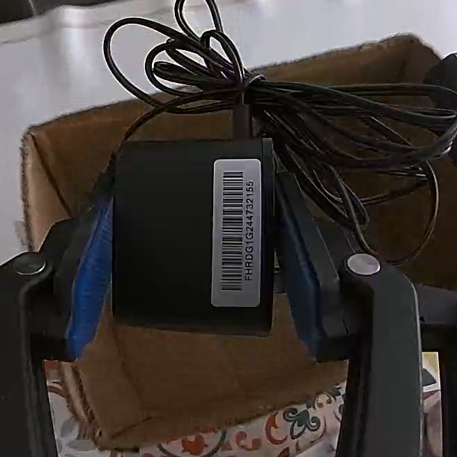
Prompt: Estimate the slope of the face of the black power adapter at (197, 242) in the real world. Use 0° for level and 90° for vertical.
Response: 25°

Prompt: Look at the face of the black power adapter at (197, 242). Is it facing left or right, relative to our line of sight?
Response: left

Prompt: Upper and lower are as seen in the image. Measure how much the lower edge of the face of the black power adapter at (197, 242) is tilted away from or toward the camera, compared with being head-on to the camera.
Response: 3° away

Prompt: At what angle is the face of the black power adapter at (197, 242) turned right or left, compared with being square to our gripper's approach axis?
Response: 11° left

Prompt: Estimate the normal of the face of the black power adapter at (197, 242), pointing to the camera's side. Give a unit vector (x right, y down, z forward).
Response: (-0.07, 0.02, -1.00)

